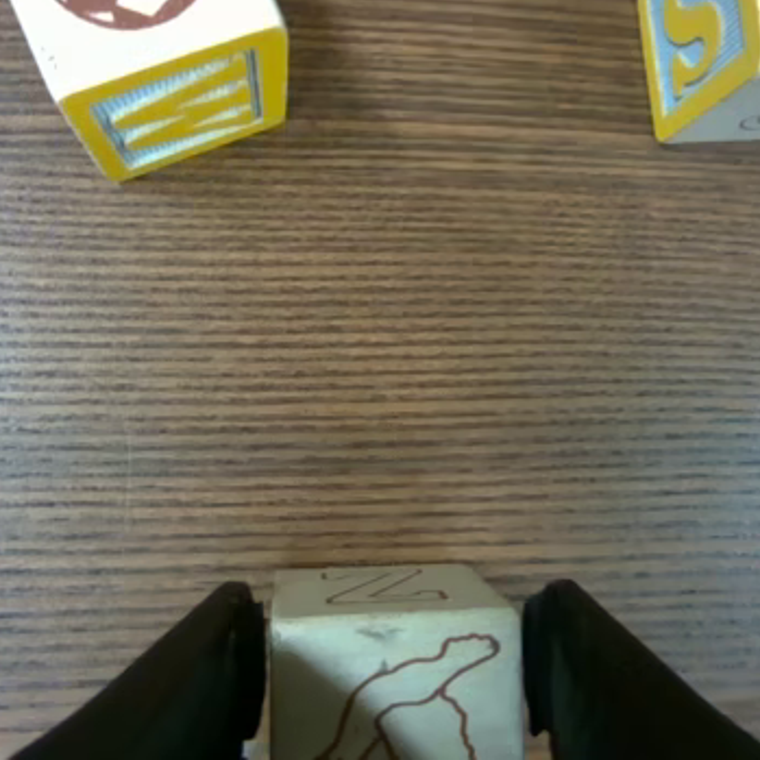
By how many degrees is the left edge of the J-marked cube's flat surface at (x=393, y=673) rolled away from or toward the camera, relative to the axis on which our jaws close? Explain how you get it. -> Normal (right, down, forward): x=0.11, y=-0.06, z=-0.99
Line between the fingertips: x=1.00, y=0.01, z=-0.03
Result: 8° toward the camera
